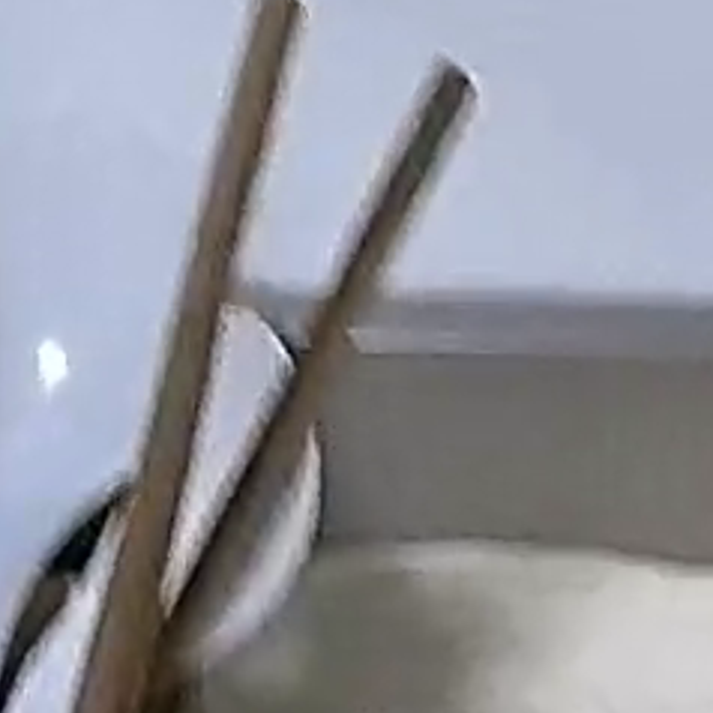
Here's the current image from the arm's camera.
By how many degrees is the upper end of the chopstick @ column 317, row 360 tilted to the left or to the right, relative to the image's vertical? Right by 26°.
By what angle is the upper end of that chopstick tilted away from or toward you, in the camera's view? Toward by 8°.
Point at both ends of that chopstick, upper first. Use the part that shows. column 457, row 66 and column 171, row 652
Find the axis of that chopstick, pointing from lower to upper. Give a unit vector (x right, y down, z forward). [0.44, -0.89, -0.12]
